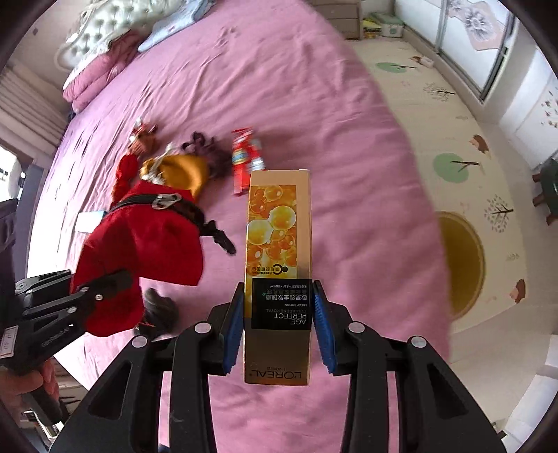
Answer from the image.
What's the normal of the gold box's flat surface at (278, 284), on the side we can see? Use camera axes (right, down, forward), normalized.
x=-0.08, y=-0.28, z=-0.96

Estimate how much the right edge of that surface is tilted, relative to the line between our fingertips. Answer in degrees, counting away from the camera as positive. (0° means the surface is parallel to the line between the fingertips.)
-5

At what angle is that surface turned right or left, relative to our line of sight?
Left by 4°.

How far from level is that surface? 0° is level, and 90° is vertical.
10°.

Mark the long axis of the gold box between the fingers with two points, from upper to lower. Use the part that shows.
(278, 169) and (279, 385)

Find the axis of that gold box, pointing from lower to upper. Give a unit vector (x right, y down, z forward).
x=0.00, y=-0.96, z=0.28

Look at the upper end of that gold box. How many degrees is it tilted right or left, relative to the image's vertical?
0°.

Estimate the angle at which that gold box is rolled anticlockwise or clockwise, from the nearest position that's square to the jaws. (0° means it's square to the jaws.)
0°.

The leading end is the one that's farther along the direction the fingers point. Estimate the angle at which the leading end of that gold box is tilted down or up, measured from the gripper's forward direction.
Up by 61°.

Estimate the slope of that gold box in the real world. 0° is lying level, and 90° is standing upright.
0°.

